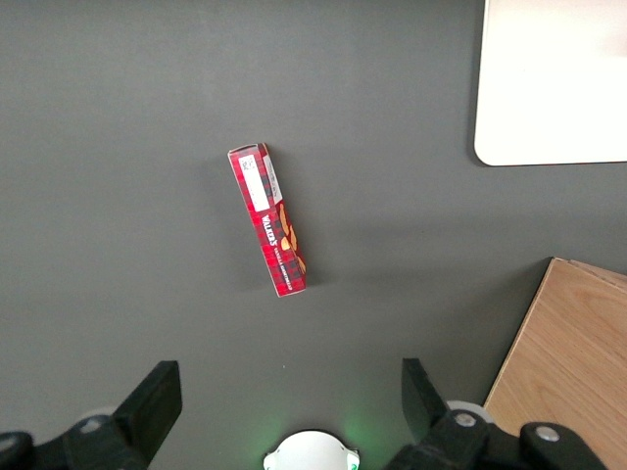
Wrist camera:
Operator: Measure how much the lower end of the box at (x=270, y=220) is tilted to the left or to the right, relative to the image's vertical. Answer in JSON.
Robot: {"direction": "right", "degrees": 19}
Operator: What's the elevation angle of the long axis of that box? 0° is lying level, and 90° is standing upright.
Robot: 2 deg
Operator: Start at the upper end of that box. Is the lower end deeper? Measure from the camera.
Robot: yes
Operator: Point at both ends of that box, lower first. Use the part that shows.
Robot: (x=295, y=293) and (x=245, y=145)
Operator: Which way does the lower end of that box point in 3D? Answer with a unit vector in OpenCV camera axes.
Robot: [0.28, 0.91, 0.30]
